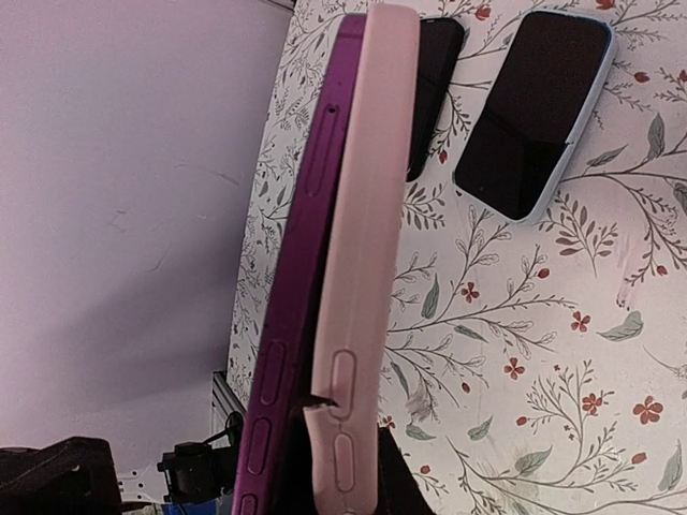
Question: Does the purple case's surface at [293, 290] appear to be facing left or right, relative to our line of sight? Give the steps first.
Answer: Normal (right, down, forward): (-0.21, -0.16, -0.96)
Result: left

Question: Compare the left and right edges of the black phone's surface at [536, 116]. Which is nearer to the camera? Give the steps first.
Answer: Normal (right, down, forward): (-0.79, -0.08, -0.61)
Result: the right edge

